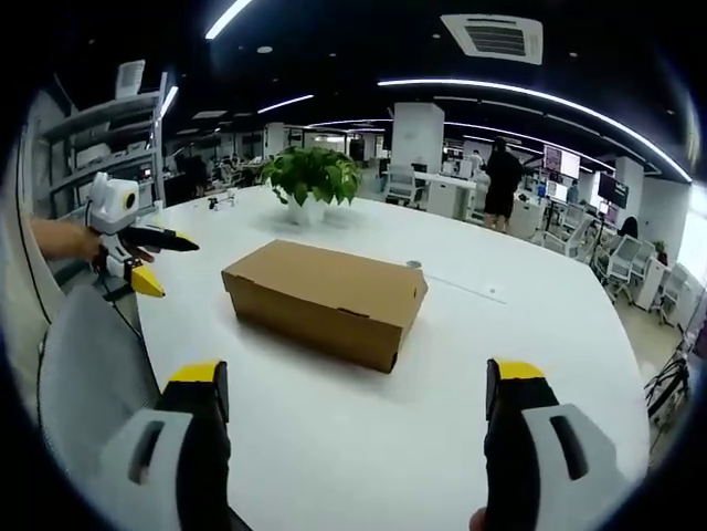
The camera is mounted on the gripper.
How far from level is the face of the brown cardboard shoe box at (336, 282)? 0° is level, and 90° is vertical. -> 0°.
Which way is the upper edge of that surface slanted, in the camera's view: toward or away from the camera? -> Away.
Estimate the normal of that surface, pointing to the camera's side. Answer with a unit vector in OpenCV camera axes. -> (0.03, -0.88, -0.47)
